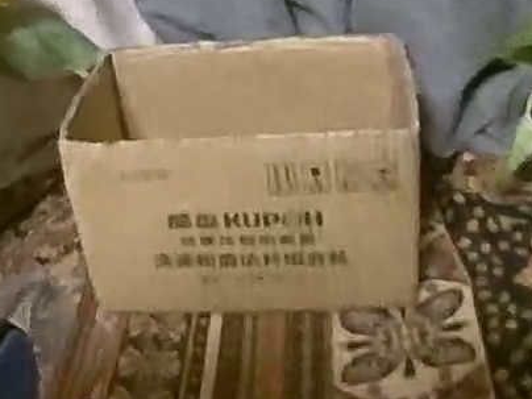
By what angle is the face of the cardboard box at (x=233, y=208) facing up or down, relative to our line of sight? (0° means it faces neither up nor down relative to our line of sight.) 38 deg down
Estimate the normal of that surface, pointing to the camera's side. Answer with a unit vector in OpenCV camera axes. x=-0.07, y=0.60, z=-0.80
